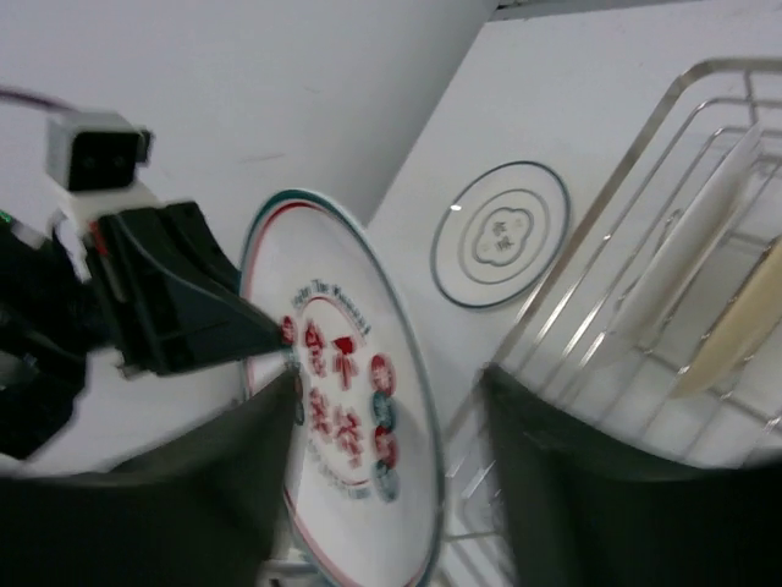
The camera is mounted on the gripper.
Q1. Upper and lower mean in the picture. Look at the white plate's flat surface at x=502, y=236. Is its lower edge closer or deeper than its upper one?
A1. Closer.

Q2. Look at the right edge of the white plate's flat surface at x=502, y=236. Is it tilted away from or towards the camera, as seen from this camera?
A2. Towards.

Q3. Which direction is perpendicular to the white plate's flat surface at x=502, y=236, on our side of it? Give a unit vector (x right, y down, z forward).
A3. [-0.73, -0.36, -0.58]

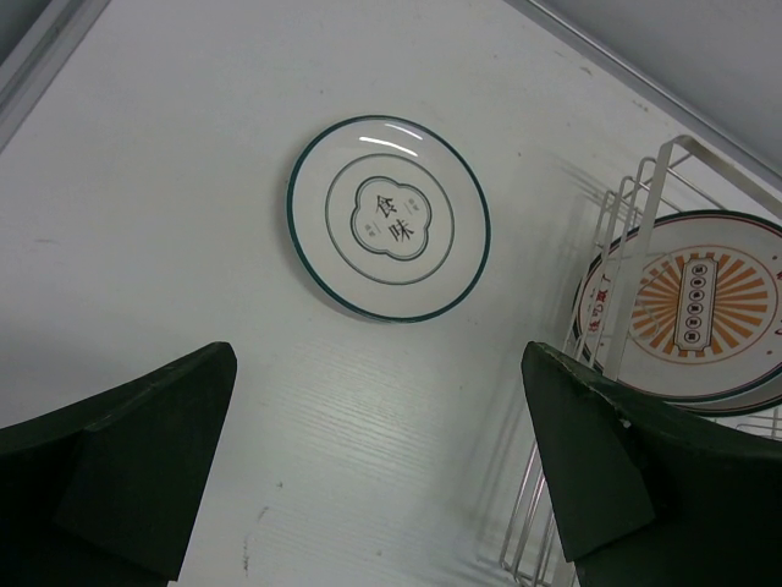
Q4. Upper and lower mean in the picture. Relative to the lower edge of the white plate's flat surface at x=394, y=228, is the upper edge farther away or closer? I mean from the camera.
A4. Farther away.

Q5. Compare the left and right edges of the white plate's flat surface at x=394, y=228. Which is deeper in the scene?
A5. Right.

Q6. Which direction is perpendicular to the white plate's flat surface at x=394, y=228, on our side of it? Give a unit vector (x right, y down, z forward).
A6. [0.30, -0.20, -0.93]

